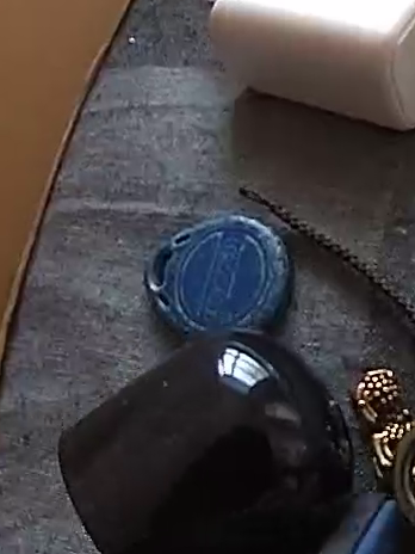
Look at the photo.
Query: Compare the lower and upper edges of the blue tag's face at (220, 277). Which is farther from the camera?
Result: upper
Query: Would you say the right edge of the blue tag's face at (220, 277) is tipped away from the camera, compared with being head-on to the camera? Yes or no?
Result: no
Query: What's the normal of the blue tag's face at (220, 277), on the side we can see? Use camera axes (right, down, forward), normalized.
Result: x=-0.45, y=-0.39, z=-0.80
